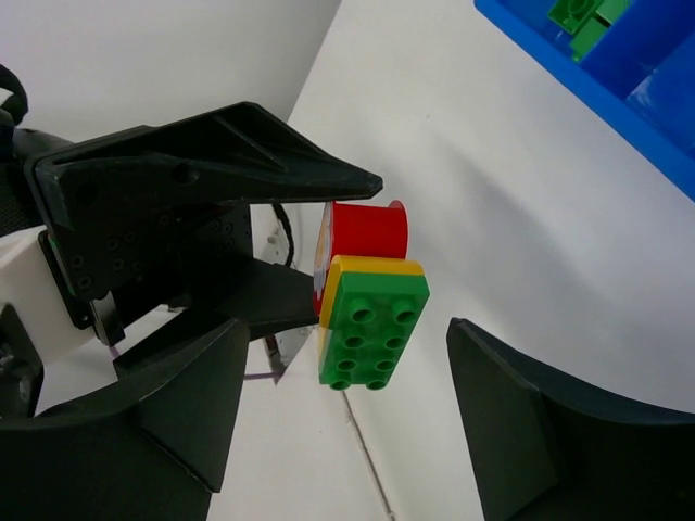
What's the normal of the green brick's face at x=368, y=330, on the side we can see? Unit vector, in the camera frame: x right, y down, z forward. (0.05, 0.63, -0.77)
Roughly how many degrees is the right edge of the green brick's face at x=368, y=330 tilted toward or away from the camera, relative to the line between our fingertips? away by 3°
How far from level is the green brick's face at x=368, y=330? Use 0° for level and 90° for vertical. 72°
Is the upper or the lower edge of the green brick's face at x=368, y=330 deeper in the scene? lower
